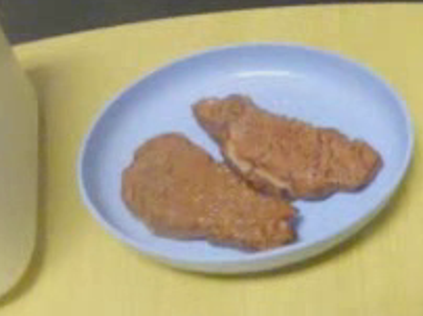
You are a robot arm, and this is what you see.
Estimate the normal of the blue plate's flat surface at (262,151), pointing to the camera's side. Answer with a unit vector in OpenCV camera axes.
[-0.19, -0.67, -0.72]
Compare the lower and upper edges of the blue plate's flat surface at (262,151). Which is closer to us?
the lower edge
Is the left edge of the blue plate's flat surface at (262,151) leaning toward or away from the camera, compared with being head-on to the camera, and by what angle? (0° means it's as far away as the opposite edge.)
10 degrees away from the camera
